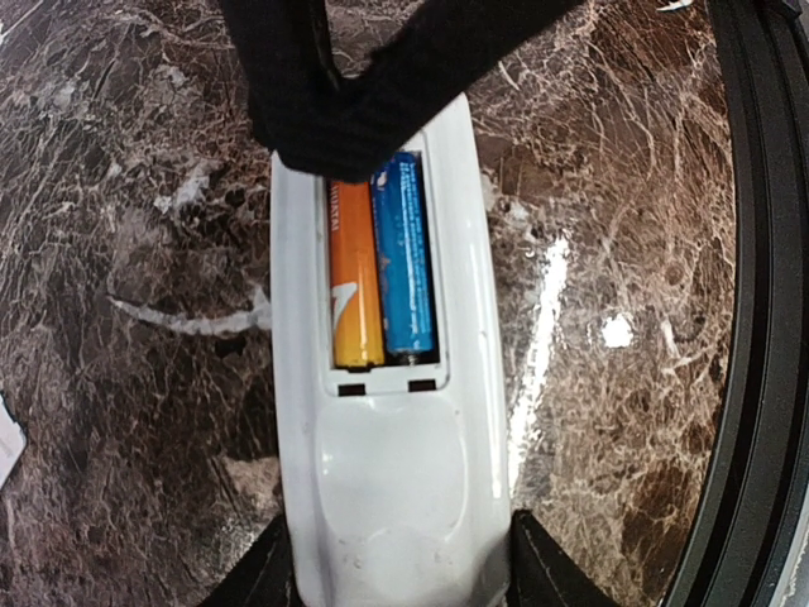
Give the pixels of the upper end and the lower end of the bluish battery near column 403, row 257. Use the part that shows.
column 394, row 152 and column 411, row 362
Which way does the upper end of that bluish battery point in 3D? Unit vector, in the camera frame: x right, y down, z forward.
[-0.08, -0.99, 0.14]
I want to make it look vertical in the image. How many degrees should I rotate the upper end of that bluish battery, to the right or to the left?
turn it right by 5 degrees
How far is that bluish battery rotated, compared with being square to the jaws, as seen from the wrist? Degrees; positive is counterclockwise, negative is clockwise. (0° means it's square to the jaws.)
4
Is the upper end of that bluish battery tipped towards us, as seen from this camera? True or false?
false
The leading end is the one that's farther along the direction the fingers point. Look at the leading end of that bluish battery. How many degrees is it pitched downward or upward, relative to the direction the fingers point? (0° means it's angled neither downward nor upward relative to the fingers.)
up by 58 degrees
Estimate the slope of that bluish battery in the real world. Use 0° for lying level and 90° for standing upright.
2 degrees
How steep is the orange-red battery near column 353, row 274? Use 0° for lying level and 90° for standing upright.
0 degrees
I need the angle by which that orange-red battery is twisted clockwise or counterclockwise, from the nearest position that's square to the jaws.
CCW by 6 degrees
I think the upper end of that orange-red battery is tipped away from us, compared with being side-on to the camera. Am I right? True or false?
true
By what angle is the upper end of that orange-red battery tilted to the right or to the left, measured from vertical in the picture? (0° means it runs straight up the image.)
left by 5 degrees
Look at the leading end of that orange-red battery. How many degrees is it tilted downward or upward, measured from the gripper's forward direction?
up by 57 degrees
